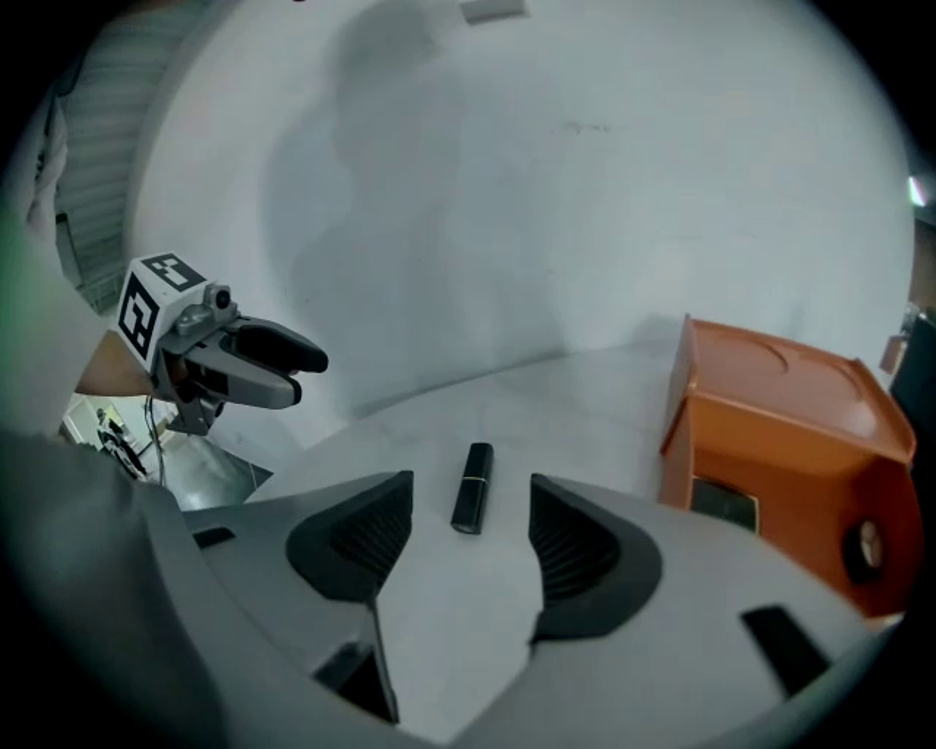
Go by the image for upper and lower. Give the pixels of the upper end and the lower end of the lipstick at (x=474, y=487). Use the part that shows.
(x=483, y=442) and (x=463, y=533)
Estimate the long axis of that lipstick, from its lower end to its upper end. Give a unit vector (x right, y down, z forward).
[0.21, -0.58, 0.79]
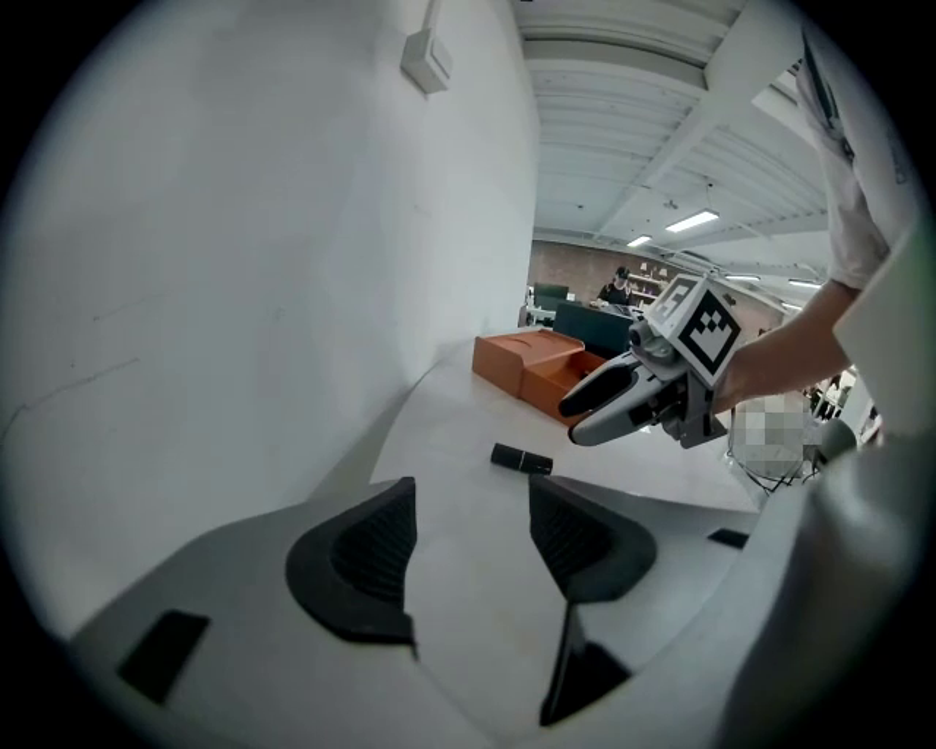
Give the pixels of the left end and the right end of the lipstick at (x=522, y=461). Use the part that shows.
(x=492, y=453) and (x=552, y=468)
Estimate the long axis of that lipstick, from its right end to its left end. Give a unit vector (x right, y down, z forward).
[-0.94, -0.19, 0.27]
